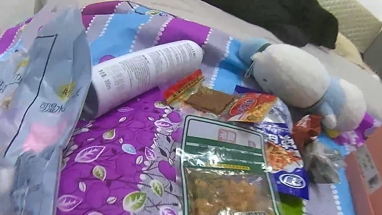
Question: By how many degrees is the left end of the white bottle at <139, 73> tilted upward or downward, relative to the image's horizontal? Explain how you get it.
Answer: Ends: left <79, 104>; right <203, 50>
Result: 24° down

